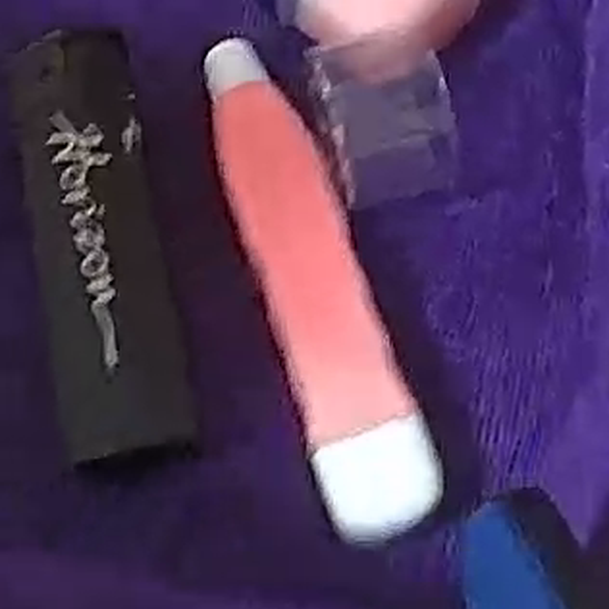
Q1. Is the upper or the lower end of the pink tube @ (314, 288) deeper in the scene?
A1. the upper end

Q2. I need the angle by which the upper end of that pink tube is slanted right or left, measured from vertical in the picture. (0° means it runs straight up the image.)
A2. left by 20°

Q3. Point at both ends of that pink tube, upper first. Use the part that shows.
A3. (222, 42) and (402, 534)

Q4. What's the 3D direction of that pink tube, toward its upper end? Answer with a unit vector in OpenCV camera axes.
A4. [-0.30, -0.84, 0.46]

